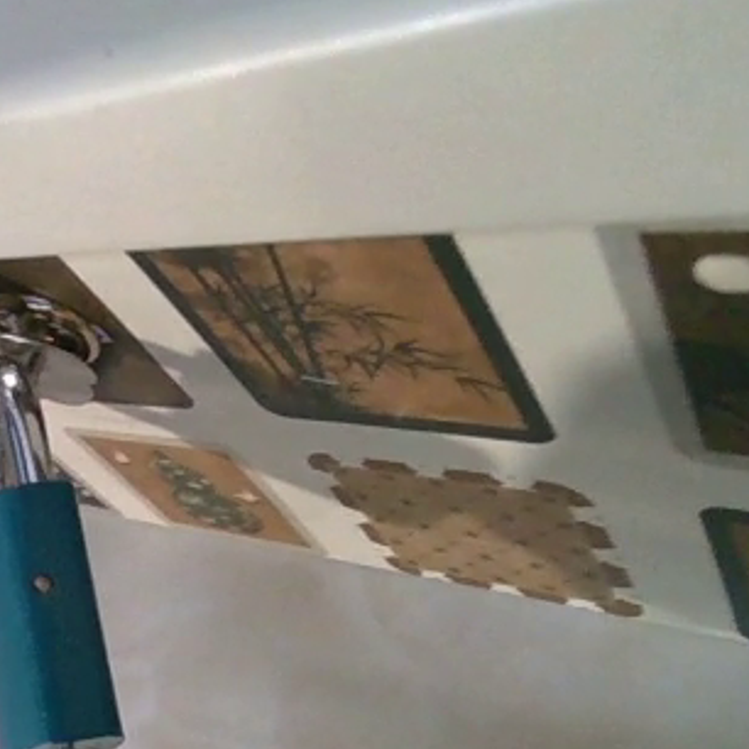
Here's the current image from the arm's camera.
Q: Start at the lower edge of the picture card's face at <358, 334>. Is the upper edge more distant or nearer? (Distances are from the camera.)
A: nearer
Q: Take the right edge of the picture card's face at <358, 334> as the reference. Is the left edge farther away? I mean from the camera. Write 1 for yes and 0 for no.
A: 1
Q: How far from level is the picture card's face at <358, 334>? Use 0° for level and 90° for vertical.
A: 87°
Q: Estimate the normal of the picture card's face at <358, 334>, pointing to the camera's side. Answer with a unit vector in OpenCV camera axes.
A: [-0.28, 0.85, -0.44]
